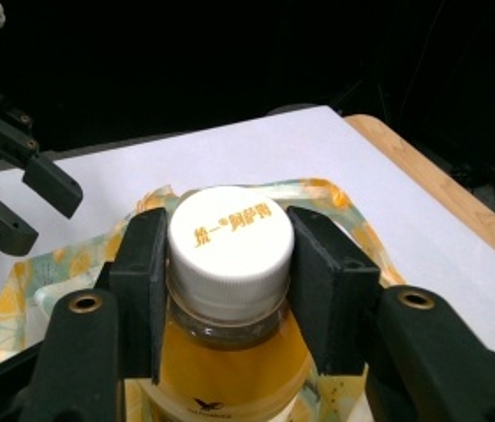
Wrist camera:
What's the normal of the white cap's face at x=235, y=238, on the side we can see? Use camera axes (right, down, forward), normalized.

x=0.09, y=-0.71, z=-0.70

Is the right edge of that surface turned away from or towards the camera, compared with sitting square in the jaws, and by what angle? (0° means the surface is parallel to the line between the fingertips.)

1 deg towards

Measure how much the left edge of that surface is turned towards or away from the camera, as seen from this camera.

5 deg towards

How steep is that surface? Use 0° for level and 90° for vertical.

4 deg

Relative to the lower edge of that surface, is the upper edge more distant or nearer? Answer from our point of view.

more distant

